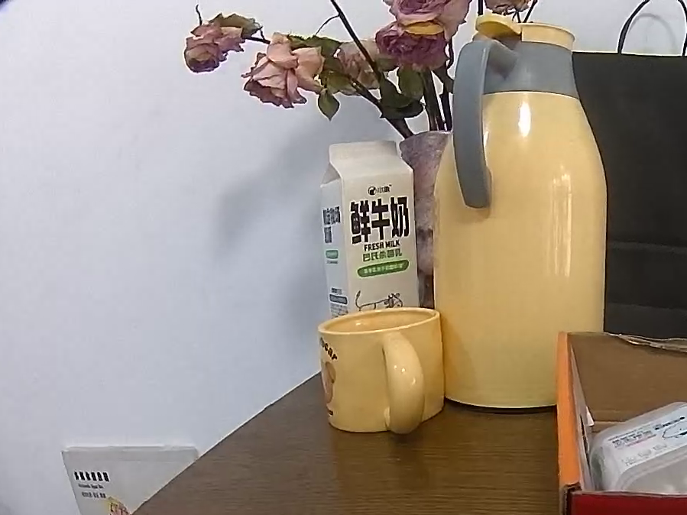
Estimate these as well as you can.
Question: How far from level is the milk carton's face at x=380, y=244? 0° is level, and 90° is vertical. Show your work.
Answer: Normal (right, down, forward): x=0.29, y=-0.01, z=-0.96
Up: x=-0.11, y=-0.99, z=-0.05
Result: 89 degrees.

